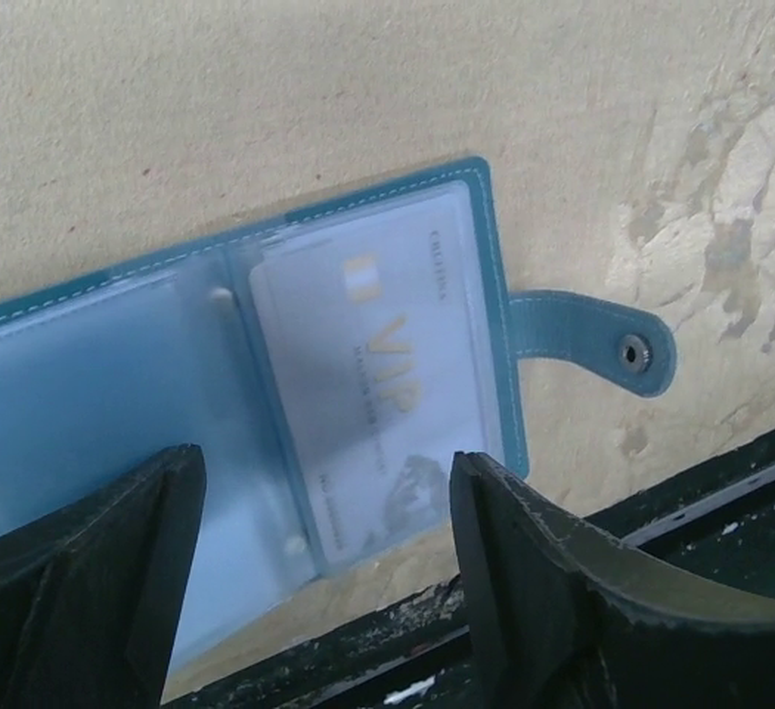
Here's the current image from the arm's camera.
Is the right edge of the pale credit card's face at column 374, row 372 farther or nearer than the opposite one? farther
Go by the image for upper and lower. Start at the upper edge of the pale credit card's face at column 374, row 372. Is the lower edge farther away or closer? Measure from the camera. farther away
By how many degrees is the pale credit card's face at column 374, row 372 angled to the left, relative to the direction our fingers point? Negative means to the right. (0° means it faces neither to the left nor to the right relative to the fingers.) -27
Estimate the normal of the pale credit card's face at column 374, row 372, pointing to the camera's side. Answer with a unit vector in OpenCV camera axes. x=0.45, y=0.31, z=-0.84
